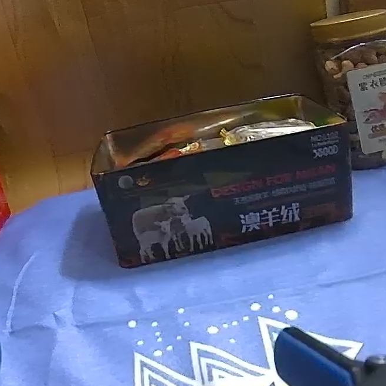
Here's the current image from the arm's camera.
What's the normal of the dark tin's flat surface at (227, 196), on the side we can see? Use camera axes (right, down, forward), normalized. x=0.11, y=0.38, z=-0.92
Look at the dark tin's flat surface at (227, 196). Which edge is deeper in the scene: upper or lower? the lower edge
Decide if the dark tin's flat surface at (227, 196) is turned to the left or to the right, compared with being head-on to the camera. to the right
